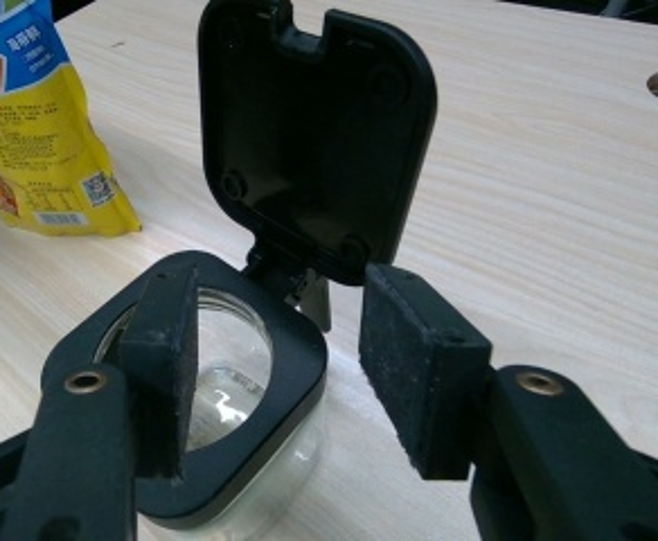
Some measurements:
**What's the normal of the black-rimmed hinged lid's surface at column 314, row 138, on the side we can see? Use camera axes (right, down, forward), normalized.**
(-0.61, 0.48, -0.62)

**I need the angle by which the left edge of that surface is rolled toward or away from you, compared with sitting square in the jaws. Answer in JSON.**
{"direction": "away", "degrees": 46}

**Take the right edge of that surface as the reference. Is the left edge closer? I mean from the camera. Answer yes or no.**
no

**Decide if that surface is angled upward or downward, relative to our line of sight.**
down

